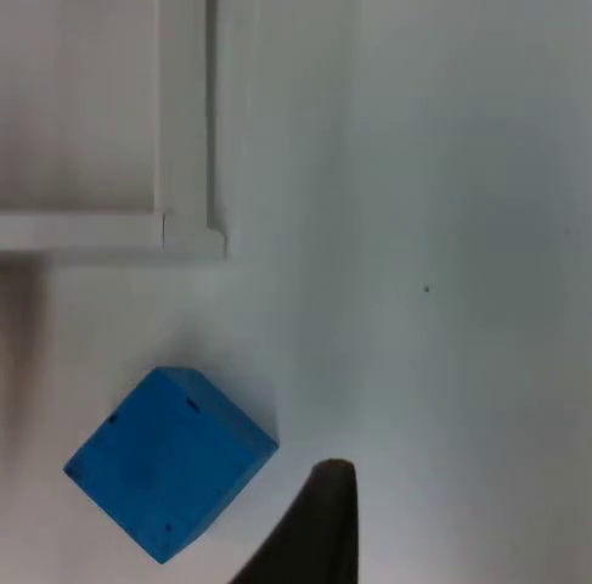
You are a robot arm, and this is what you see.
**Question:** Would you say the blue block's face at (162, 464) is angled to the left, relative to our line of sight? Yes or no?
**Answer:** yes

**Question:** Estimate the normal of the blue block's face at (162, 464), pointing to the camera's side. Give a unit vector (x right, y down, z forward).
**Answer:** (-0.16, -0.12, -0.98)

